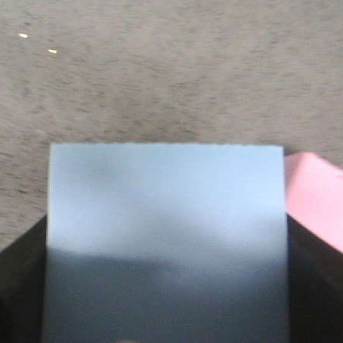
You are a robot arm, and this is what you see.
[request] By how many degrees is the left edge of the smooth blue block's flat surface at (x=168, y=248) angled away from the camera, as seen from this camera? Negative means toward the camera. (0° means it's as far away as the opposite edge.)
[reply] -3
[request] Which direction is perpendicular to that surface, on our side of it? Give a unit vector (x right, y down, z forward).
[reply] x=0.06, y=-0.06, z=-1.00
